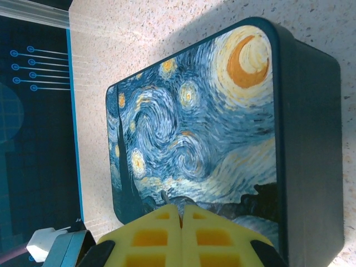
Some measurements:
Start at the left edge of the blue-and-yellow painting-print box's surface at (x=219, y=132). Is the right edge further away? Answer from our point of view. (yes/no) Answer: No
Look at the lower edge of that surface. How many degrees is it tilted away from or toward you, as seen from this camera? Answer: 5° away from me
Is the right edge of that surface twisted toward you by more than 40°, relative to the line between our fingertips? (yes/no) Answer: Yes
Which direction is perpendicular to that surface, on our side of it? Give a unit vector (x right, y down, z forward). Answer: [-0.79, 0.07, -0.61]
